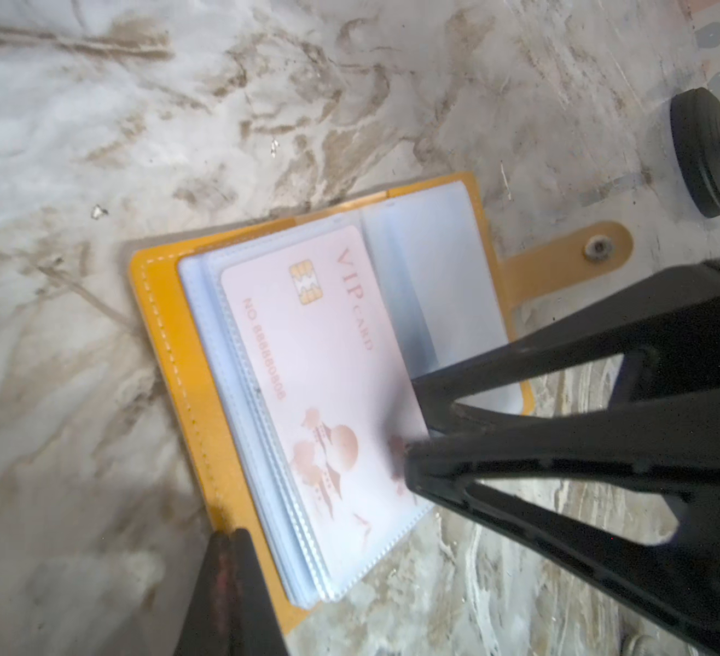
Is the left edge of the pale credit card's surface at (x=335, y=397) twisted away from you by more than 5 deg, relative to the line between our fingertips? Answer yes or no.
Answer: no
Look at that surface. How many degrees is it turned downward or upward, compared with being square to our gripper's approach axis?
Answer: 34 deg up
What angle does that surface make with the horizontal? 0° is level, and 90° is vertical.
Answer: 1 deg
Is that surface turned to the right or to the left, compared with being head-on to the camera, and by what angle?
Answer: 41 deg right
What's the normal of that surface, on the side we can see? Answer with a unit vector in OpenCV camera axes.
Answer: [0.70, -0.15, -0.70]
